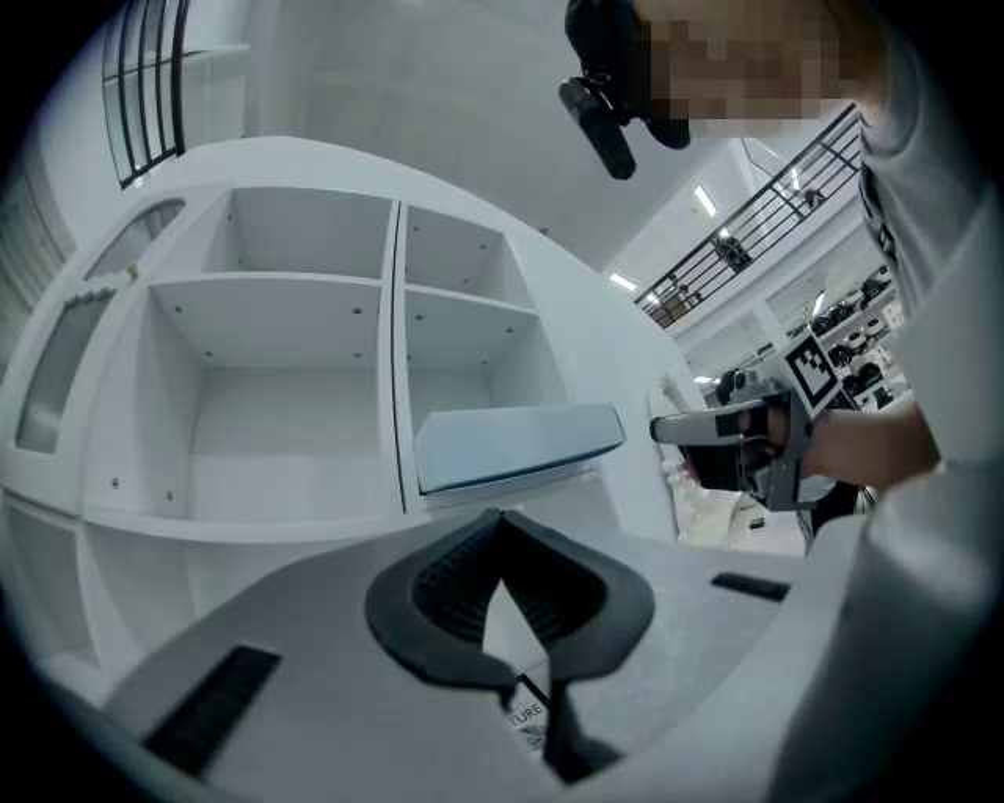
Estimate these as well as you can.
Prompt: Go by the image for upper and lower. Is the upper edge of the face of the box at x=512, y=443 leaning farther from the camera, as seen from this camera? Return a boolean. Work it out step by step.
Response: Normal (right, down, forward): (0.40, -0.39, -0.83)
Result: True

